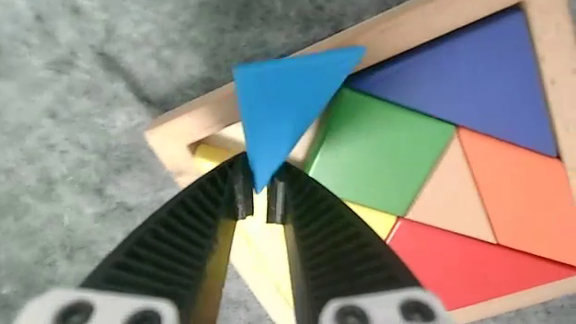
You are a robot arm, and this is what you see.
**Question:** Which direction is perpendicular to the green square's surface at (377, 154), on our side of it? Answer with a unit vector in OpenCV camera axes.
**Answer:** (-0.02, 0.56, -0.83)

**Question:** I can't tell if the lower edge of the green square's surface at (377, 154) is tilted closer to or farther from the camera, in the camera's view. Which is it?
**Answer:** Farther from the camera.

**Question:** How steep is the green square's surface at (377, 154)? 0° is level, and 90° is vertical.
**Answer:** 2 degrees.

